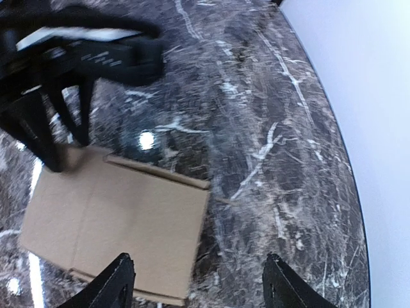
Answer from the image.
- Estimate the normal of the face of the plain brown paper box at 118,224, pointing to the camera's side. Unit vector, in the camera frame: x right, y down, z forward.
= [0.25, -0.35, -0.90]
